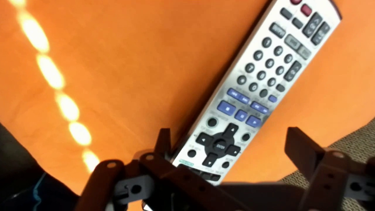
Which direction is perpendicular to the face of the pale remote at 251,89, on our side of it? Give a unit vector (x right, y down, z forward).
(0.24, 0.42, -0.87)

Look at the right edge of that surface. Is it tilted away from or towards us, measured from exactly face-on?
Away from us

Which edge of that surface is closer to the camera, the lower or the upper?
The upper edge

